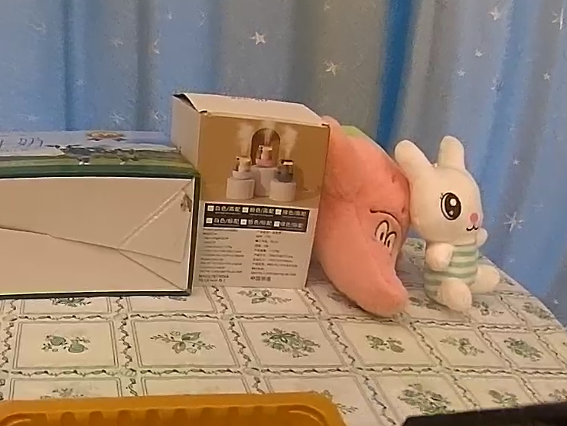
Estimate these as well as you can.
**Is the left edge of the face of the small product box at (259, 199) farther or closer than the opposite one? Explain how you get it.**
Normal (right, down, forward): [0.33, 0.32, -0.89]
Result: closer

